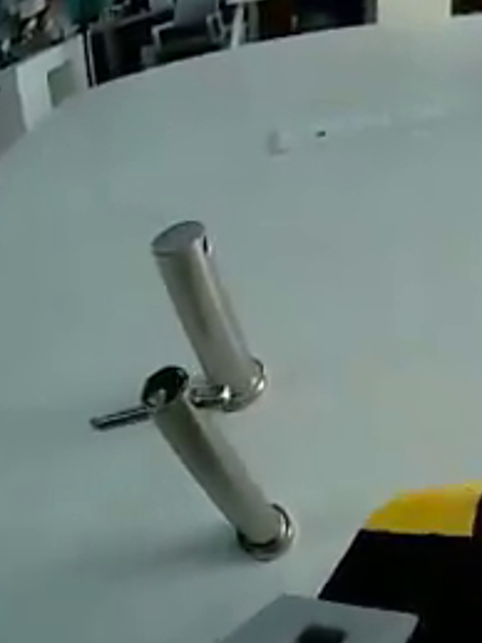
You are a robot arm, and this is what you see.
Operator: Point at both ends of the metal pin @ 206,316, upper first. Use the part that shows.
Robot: 172,226 and 248,403
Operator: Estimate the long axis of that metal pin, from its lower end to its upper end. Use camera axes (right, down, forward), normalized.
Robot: x=-0.33, y=-0.77, z=-0.55
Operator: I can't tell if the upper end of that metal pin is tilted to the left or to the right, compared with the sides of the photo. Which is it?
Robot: To the left.
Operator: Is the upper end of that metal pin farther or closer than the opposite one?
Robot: Closer.
